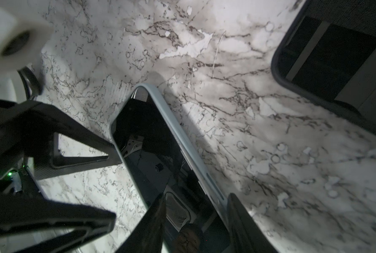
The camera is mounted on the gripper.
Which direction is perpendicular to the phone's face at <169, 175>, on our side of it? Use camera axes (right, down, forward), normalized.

[-0.52, 0.10, -0.85]

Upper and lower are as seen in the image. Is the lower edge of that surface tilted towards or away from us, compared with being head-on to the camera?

Away.

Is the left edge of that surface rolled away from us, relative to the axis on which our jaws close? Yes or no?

Yes.

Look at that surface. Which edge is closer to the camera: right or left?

Right.

